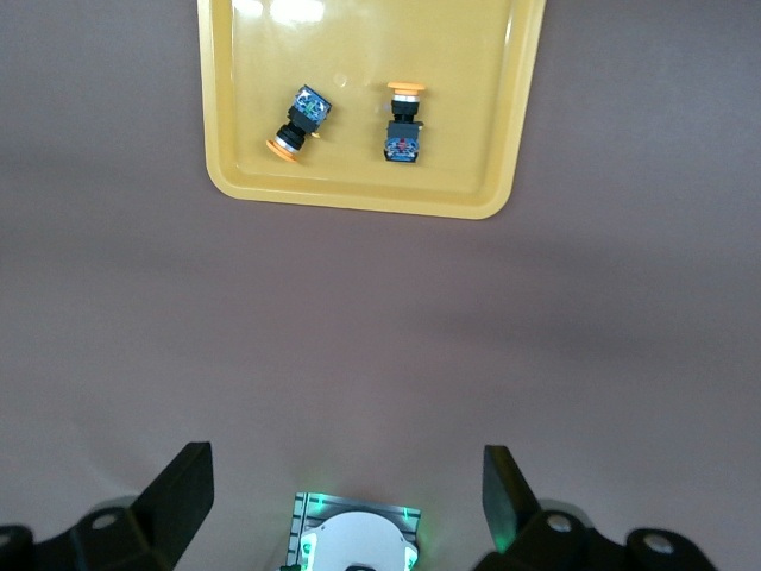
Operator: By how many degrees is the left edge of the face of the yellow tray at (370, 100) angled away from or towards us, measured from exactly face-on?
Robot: Away from us by 2°.
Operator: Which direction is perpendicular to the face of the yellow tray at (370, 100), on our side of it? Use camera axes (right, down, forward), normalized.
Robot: x=-0.02, y=0.37, z=-0.93
